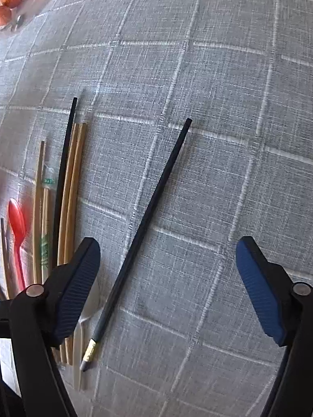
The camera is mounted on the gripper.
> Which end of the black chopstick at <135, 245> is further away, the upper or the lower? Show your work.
Ends: upper <189, 118>; lower <82, 371>
Axis, lower to upper (right, down, forward): x=0.39, y=-0.90, z=-0.18
Result: the lower end
